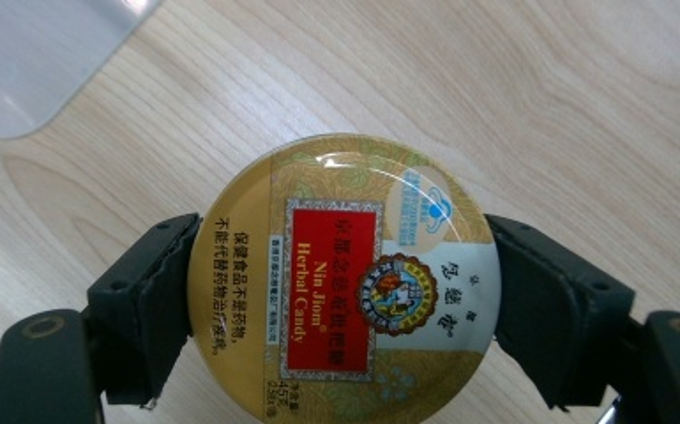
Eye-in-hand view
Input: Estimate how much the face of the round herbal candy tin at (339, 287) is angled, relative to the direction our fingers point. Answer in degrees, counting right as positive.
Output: -1
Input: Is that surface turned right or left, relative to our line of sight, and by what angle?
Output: 4° right
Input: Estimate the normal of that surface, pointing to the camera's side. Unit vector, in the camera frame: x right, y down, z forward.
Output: [0.08, 0.05, -1.00]
